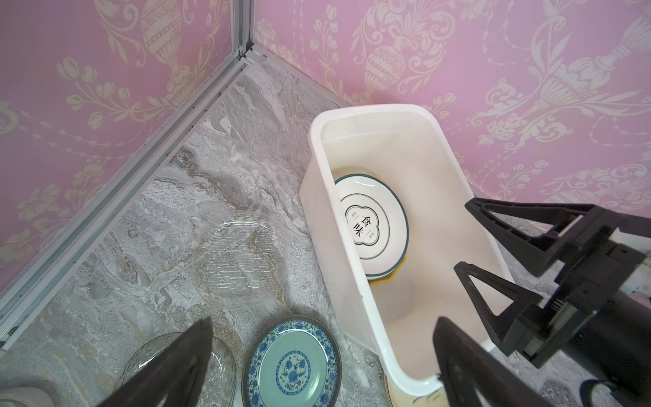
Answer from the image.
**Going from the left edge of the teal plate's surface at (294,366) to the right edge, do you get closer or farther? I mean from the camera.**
Farther.

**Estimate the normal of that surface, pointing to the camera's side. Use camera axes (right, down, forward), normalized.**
(0.33, -0.31, -0.89)

